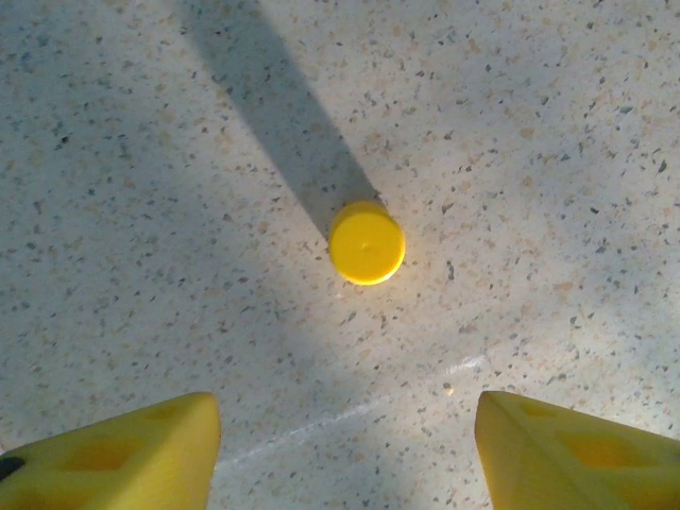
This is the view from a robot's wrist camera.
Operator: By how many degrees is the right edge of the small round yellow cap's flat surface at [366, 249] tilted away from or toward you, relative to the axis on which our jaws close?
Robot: 0°
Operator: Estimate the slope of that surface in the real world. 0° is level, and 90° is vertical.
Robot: 1°
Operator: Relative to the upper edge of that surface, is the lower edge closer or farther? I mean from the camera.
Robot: farther
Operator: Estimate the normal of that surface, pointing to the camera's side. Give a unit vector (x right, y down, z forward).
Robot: [-0.01, 0.20, -0.98]
